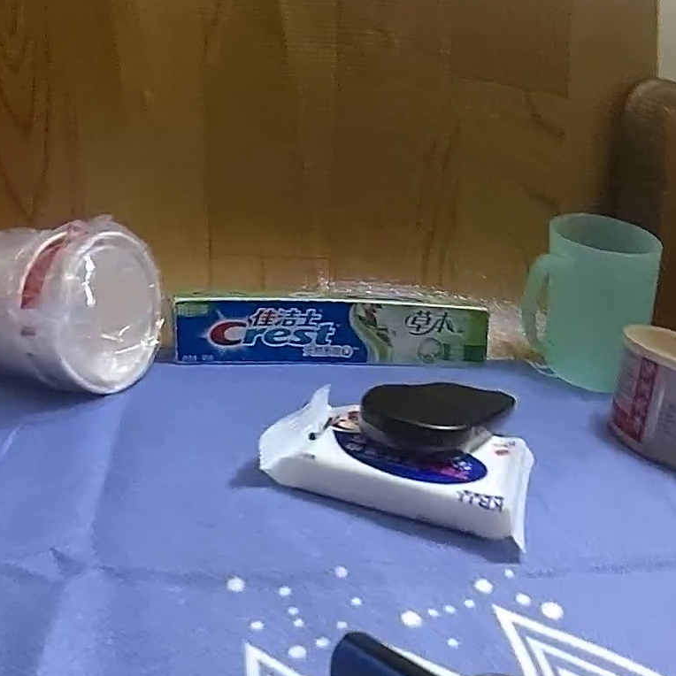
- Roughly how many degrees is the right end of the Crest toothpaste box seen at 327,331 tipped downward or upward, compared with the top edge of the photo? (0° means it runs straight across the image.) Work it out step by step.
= Ends: right 489,335; left 163,334
Result: 0°.
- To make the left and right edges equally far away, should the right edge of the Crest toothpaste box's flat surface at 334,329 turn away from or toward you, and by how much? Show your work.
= Normal (right, down, forward): x=0.23, y=0.15, z=-0.96
Result: Turn it 13° toward me.
